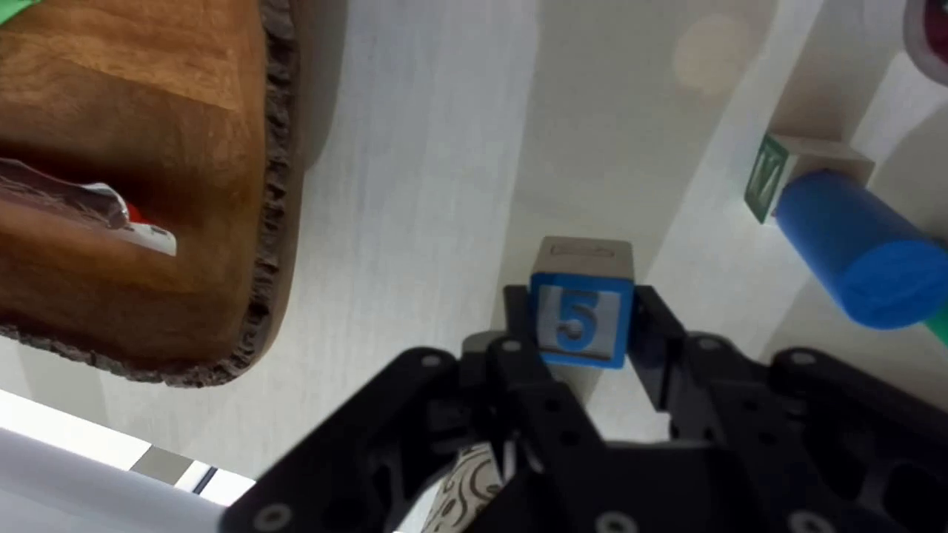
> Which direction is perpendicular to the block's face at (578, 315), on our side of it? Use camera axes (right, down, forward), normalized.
(-0.17, 0.34, -0.92)
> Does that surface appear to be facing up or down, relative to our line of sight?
down
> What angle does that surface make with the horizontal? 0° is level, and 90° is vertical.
7 deg
